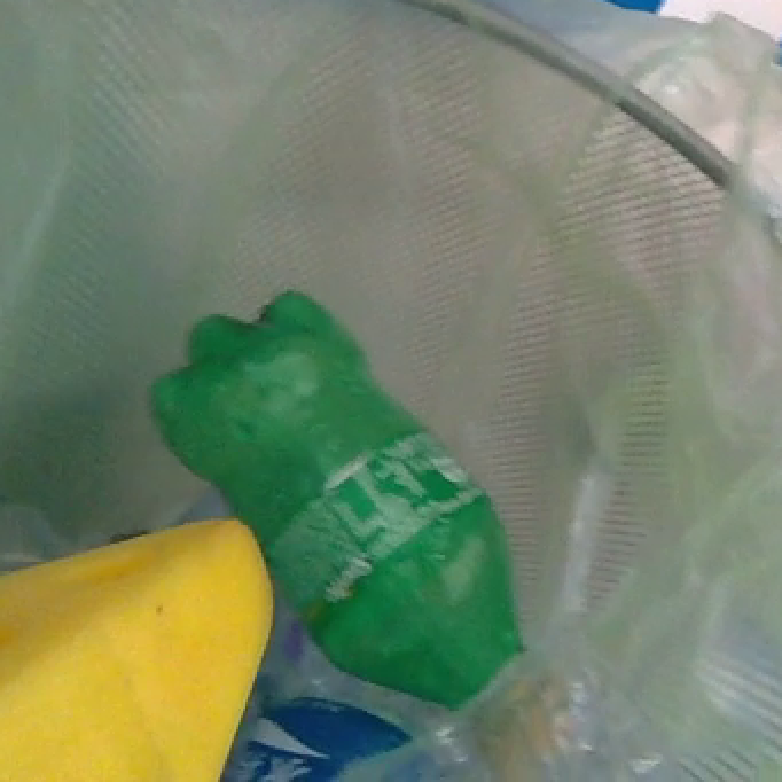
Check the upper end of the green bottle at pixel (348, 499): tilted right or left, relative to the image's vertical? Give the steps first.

Ends: upper (211, 314); lower (487, 683)
Result: Left

